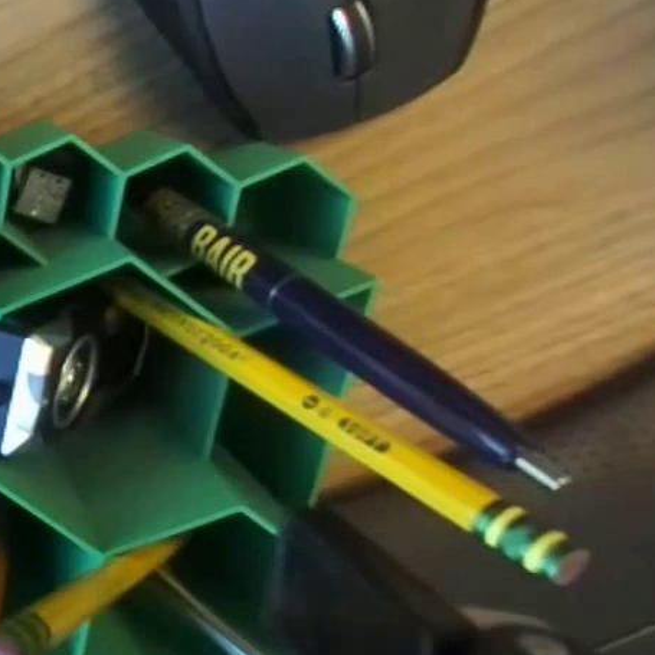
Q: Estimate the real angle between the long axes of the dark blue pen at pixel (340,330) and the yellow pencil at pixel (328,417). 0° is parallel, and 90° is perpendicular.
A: 7 degrees
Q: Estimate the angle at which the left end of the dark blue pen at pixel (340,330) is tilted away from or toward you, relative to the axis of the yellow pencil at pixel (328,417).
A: Toward by 3 degrees
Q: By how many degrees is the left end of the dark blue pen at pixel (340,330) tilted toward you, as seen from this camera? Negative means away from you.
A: -35
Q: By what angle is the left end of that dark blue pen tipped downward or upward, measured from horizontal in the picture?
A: Up by 35 degrees
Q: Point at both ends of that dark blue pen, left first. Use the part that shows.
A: (146,196) and (564,485)
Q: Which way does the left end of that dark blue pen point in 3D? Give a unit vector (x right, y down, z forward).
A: [-0.65, -0.52, 0.56]
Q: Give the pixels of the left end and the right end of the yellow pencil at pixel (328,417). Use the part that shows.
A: (116,286) and (580,572)
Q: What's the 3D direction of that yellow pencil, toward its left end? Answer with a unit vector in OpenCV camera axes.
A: [-0.69, -0.42, 0.60]
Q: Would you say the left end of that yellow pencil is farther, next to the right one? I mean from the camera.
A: Yes
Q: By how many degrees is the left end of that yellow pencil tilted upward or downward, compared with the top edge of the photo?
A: Up by 32 degrees
